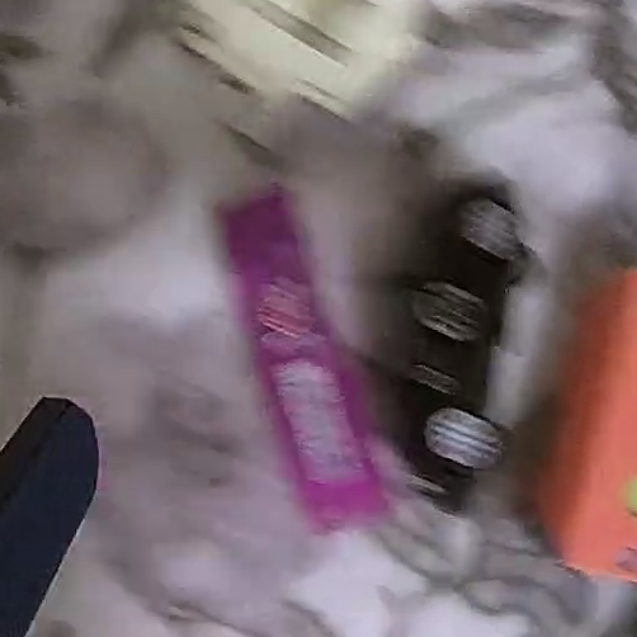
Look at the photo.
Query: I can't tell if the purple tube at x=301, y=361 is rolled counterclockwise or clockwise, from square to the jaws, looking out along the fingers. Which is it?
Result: CCW.
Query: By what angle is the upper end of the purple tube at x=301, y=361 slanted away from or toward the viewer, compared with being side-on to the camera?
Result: Away by 7°.
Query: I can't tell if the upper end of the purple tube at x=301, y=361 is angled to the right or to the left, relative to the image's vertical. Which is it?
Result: Left.
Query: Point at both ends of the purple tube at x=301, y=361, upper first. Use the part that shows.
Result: x=251, y=193 and x=355, y=527
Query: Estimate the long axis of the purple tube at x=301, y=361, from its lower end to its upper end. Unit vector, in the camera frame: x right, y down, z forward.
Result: x=-0.29, y=-0.94, z=0.16
